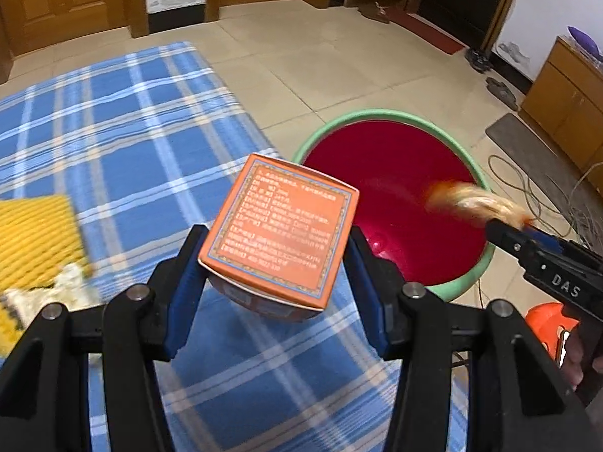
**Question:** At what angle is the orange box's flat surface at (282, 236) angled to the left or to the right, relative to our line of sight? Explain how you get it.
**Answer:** Normal (right, down, forward): (0.15, -0.38, -0.91)
Result: To the right by 6°.

